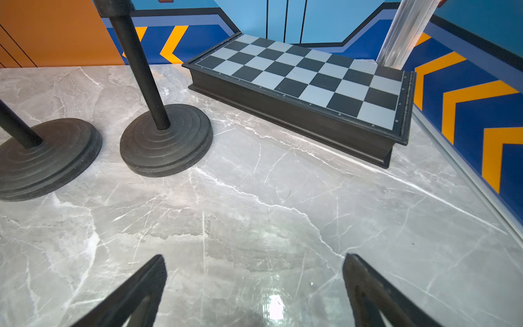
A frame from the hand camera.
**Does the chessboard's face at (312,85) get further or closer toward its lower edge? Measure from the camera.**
closer

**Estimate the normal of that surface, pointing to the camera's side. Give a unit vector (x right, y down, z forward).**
x=0.00, y=-0.62, z=-0.78

